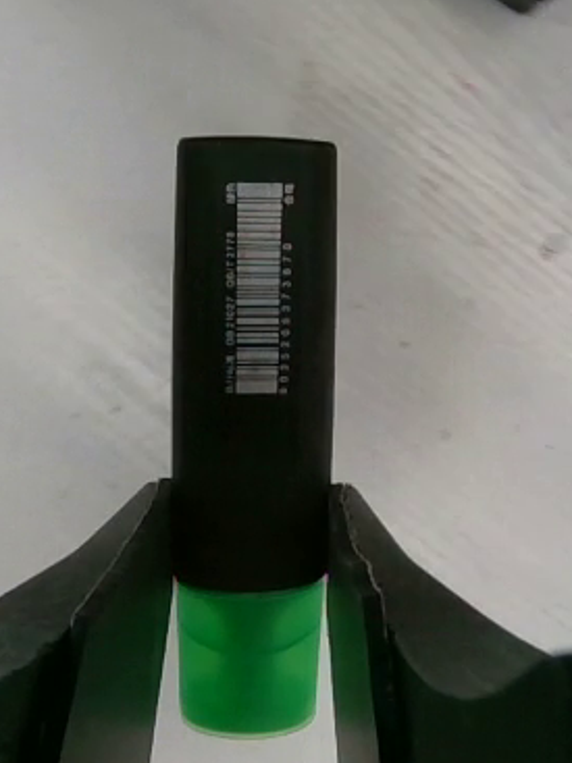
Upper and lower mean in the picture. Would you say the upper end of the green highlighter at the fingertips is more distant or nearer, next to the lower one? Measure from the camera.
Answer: nearer
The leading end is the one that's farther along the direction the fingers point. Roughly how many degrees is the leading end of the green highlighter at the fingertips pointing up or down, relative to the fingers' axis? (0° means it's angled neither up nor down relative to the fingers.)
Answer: 56 degrees up
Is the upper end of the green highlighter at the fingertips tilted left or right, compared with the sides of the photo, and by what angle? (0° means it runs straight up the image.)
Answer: 4 degrees right
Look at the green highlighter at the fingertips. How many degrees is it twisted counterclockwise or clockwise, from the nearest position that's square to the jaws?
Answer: 5 degrees clockwise
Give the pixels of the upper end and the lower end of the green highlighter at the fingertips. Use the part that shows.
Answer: (274, 138) and (234, 737)
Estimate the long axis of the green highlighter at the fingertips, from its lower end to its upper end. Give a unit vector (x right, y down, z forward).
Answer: [0.08, -0.96, -0.26]
